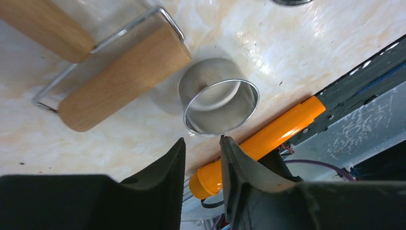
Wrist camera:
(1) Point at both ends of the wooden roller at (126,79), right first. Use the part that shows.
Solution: (180,40) and (65,123)
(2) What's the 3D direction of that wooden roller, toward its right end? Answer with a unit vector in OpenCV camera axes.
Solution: [0.83, -0.52, -0.20]
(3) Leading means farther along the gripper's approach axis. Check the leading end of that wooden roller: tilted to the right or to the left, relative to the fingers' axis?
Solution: Right.
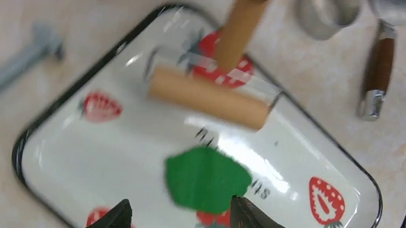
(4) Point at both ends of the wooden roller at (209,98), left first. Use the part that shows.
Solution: (152,77) and (266,118)
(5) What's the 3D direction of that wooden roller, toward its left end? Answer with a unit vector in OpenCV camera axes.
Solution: [-0.93, -0.32, -0.16]
